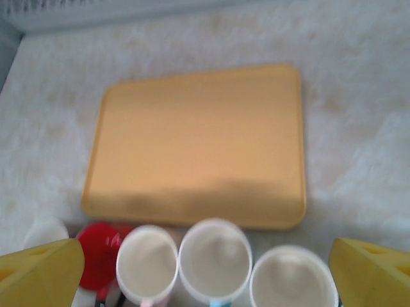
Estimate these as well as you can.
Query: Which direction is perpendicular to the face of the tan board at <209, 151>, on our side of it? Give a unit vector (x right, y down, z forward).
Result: (-0.28, -0.31, -0.91)
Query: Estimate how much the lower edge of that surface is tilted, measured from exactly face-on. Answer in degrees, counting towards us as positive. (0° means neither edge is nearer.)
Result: 19
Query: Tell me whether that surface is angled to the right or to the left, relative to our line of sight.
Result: To the left
